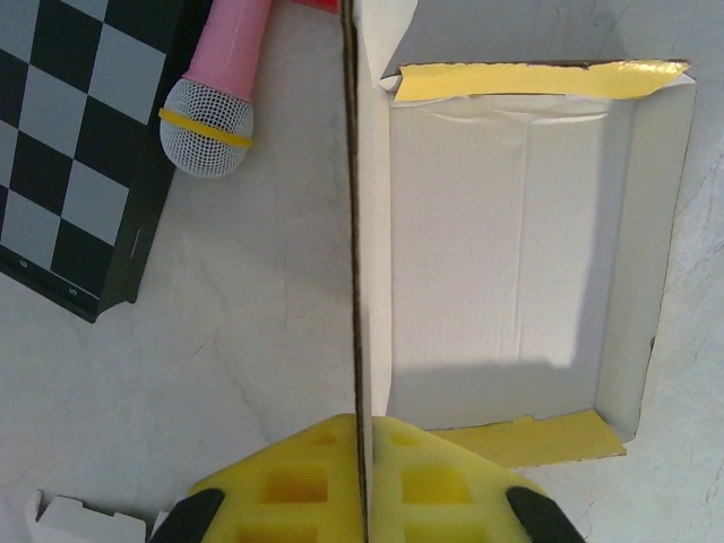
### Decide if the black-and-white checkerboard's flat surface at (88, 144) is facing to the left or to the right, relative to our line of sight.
left

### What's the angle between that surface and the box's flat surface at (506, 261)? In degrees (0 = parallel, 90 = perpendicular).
10°

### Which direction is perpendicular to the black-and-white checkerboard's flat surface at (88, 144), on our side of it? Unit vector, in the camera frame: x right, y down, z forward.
x=-0.20, y=0.27, z=-0.94

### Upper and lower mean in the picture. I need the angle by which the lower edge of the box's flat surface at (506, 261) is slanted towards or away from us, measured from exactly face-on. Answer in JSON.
{"direction": "away", "degrees": 15}

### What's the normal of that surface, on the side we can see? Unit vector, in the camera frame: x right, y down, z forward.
x=-0.03, y=0.27, z=-0.96

